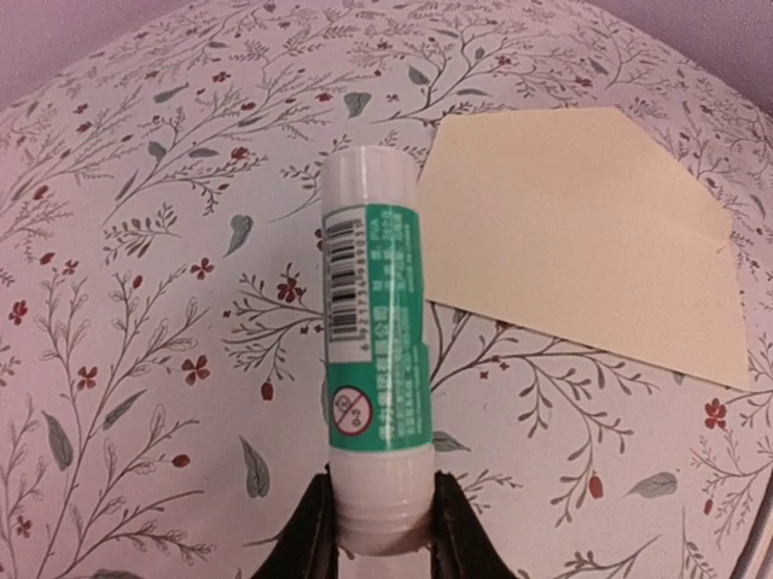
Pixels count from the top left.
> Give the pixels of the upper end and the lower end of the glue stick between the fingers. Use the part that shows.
<363, 146> and <389, 554>
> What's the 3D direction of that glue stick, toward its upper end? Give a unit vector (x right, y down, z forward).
x=-0.06, y=-0.98, z=0.16
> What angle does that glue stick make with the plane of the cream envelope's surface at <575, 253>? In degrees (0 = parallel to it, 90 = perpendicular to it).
21 degrees
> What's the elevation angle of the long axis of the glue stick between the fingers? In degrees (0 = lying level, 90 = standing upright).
20 degrees
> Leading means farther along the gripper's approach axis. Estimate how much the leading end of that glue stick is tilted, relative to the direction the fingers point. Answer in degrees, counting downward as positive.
-54
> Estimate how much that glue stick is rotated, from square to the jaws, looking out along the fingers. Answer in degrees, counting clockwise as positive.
-4
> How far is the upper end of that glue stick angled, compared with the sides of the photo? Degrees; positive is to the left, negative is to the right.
4
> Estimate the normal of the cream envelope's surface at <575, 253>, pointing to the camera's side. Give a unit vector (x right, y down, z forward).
x=0.03, y=-0.50, z=-0.86
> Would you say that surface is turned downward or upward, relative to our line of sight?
upward
